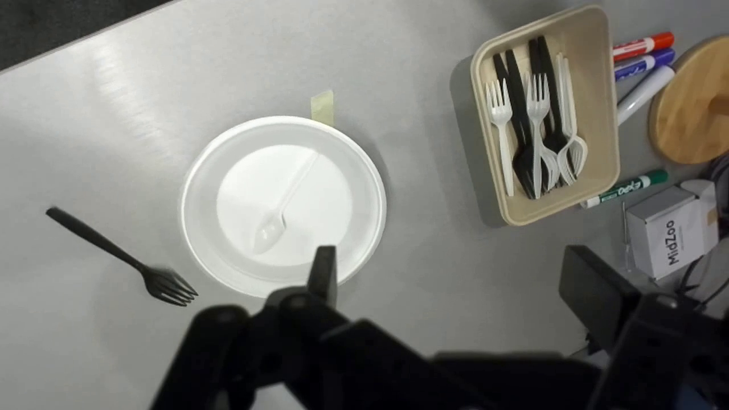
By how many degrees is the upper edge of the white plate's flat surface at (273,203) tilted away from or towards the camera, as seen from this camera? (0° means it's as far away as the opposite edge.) 23 deg towards
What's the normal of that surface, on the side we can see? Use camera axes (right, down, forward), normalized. (0.18, 0.39, -0.90)
